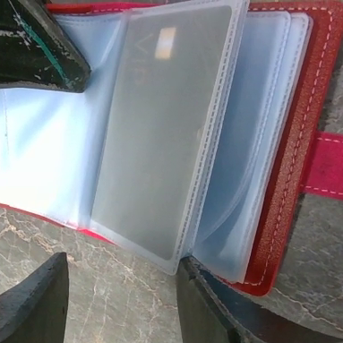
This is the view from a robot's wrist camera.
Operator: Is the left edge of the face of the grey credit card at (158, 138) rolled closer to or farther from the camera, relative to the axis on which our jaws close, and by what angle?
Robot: Farther by 44 degrees
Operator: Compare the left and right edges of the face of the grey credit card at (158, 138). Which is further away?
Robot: Left
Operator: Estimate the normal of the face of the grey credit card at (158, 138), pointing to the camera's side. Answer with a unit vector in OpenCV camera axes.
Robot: (-0.61, -0.08, -0.78)
